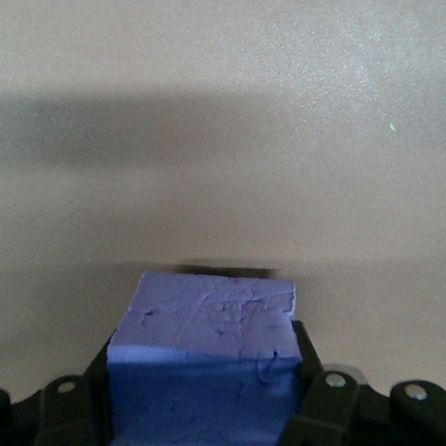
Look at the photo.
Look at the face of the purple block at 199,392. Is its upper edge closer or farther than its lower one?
closer
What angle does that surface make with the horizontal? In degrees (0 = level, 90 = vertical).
1°
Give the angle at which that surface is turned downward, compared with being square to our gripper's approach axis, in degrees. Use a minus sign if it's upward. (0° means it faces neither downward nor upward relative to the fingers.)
4
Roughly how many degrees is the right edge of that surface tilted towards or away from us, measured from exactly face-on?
towards by 6°
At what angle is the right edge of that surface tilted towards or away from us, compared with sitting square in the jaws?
towards by 1°
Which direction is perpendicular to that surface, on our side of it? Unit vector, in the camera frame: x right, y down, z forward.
[-0.04, 0.28, -0.96]
